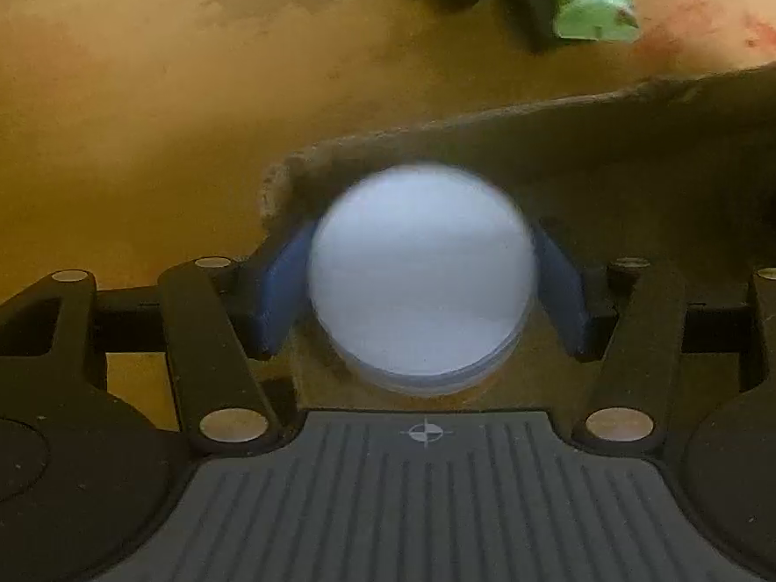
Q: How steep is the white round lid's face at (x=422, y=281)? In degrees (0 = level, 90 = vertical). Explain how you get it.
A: Normal (right, down, forward): (-0.06, -0.23, -0.97)
Up: (0.04, -0.10, -0.99)
Result: 10°
